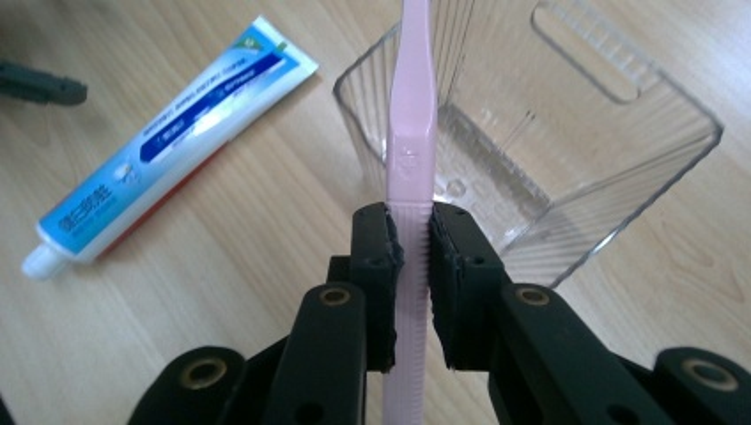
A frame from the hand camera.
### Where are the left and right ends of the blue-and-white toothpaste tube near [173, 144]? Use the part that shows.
[26, 274] and [294, 37]

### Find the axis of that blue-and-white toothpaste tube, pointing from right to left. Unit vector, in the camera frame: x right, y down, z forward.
[-0.65, 0.72, -0.24]

